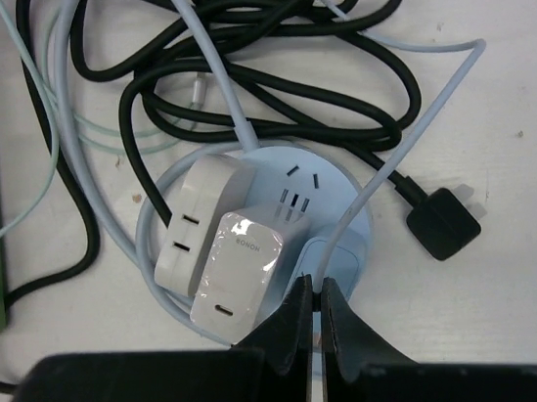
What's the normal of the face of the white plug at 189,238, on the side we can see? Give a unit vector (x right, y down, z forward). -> x=-0.27, y=-0.03, z=-0.96
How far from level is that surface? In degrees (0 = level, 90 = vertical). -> 5 degrees
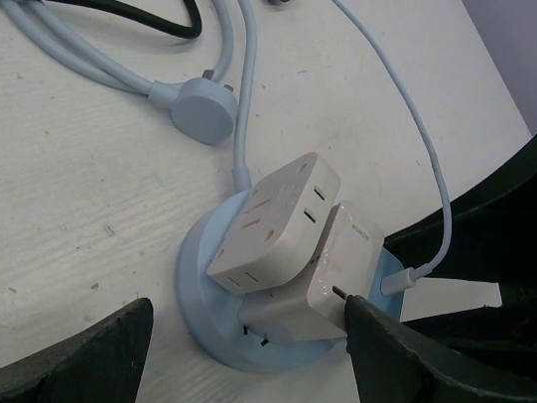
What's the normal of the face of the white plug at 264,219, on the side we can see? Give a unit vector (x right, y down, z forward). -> x=-0.69, y=-0.65, z=-0.33
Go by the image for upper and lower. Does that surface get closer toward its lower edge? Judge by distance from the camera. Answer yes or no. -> yes
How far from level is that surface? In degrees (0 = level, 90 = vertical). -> 83 degrees
